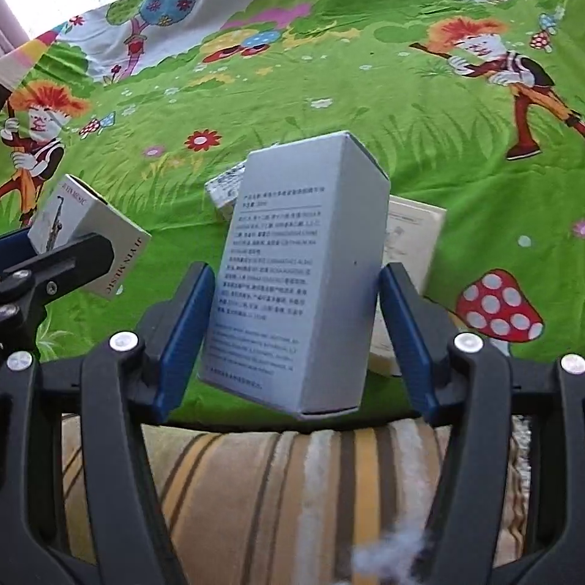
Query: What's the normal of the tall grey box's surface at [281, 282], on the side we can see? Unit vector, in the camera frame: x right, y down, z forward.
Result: x=-0.51, y=-0.19, z=-0.84
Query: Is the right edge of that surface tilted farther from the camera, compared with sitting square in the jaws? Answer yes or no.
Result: no
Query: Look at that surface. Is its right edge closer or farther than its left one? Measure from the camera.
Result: closer
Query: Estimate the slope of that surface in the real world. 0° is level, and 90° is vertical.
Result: 21 deg
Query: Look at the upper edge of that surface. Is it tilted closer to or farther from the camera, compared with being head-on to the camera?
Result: farther
